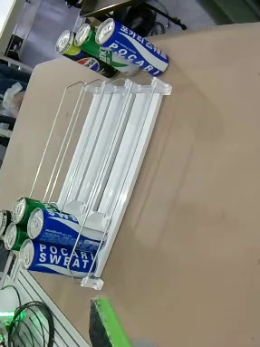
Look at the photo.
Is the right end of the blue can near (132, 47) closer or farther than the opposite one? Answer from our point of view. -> Farther.
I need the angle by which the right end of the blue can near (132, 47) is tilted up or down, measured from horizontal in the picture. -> Down by 31 degrees.
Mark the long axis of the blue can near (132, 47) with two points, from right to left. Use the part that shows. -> (166, 68) and (98, 27)
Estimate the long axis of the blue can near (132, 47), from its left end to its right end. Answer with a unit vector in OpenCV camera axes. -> (0.73, 0.28, 0.63)
